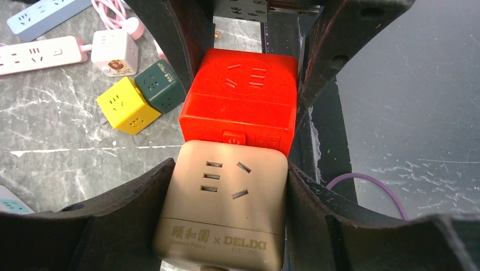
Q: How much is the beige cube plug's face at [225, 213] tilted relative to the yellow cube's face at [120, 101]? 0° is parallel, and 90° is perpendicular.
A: 20 degrees
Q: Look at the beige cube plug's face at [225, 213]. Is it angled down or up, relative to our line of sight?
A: up
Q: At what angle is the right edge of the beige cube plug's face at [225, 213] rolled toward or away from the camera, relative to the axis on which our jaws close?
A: 0 degrees
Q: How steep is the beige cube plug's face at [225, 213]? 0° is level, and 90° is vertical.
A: 14 degrees
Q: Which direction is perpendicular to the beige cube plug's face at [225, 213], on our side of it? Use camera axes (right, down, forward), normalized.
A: x=0.00, y=-0.51, z=-0.86
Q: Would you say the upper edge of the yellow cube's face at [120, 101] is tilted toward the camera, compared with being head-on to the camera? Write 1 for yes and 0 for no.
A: 0
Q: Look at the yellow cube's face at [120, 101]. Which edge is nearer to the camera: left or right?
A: right
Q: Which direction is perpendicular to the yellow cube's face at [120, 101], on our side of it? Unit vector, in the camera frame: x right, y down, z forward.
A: x=-0.14, y=-0.21, z=-0.97
